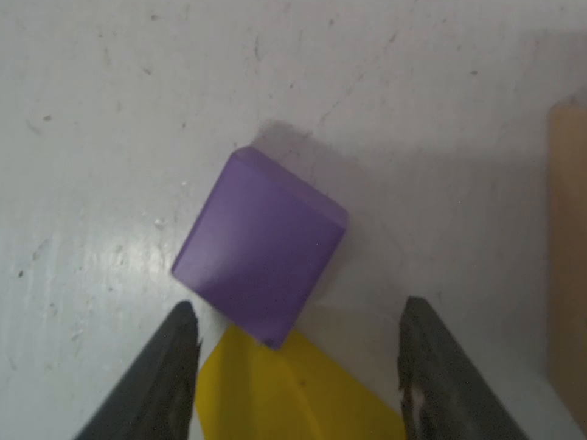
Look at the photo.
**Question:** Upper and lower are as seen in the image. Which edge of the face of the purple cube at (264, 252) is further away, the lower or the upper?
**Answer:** lower

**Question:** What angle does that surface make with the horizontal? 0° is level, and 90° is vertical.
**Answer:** 1 degree

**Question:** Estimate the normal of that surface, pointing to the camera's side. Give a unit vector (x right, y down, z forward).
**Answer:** (-0.09, 0.26, -0.96)

